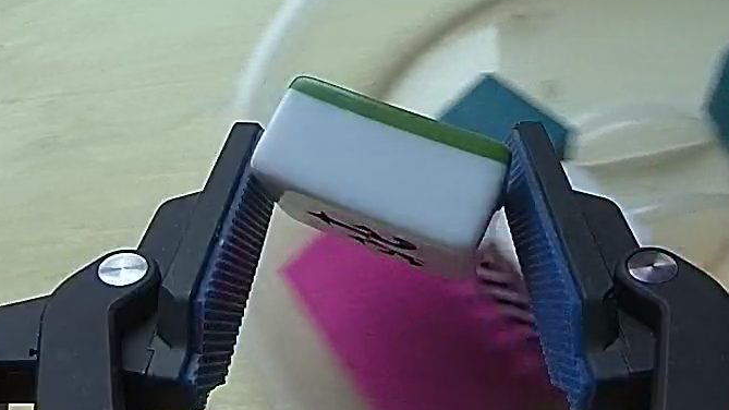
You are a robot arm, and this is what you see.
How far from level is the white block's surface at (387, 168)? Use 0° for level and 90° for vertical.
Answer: 10°.
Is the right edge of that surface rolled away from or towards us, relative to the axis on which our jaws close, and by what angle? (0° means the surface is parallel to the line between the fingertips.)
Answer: 3° towards us.
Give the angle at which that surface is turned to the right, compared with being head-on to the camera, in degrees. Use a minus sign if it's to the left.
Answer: -4
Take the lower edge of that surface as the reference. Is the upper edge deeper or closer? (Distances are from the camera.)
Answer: Deeper.
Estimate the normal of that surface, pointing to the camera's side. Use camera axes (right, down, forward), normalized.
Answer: x=-0.09, y=-0.28, z=-0.96
